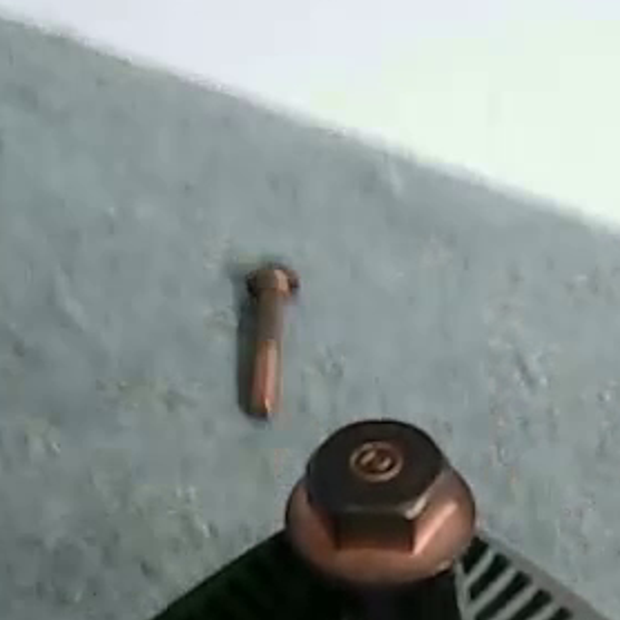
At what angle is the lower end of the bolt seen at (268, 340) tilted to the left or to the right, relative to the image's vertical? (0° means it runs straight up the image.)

To the left by 3°.

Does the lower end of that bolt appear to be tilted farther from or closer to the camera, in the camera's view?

Closer to the camera.

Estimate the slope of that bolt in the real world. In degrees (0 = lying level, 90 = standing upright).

2°.

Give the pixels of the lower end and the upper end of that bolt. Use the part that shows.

(263, 416) and (272, 263)

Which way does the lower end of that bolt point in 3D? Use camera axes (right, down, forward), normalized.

(-0.01, 0.66, -0.75)

